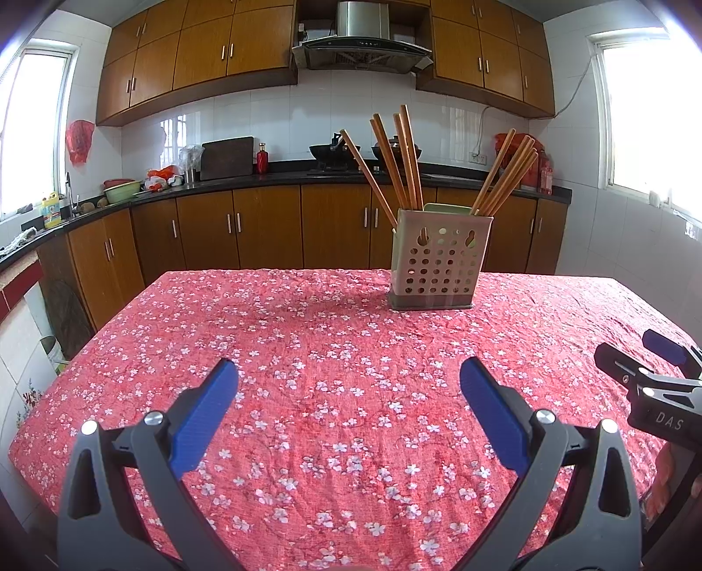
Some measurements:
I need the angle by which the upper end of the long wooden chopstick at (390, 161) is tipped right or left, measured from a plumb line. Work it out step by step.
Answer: Ends: upper (373, 114); lower (405, 209)
Axis, lower to upper (right, down, forward): [-0.35, -0.73, -0.58]
Up: [0.02, -0.90, -0.44]
Result: 20° left.
